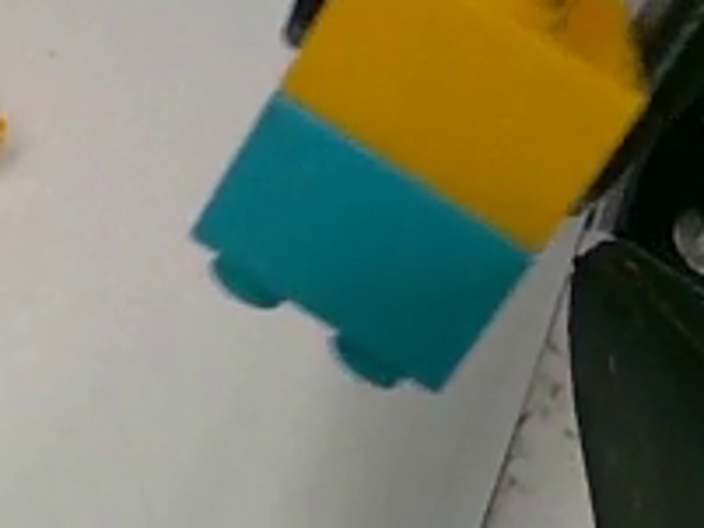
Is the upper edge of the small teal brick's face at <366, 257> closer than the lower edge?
Yep
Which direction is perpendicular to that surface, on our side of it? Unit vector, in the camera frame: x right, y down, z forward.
(-0.19, 0.38, -0.90)
